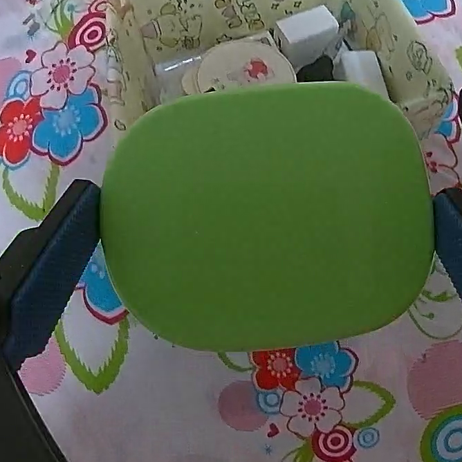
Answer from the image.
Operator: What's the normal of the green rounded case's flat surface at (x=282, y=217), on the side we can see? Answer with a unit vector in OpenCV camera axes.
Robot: x=-0.07, y=0.07, z=-1.00
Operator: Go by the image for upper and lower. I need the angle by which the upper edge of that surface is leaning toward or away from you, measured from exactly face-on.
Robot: toward by 2°
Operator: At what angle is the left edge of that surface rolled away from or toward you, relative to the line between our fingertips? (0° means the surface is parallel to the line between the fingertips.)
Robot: 0°
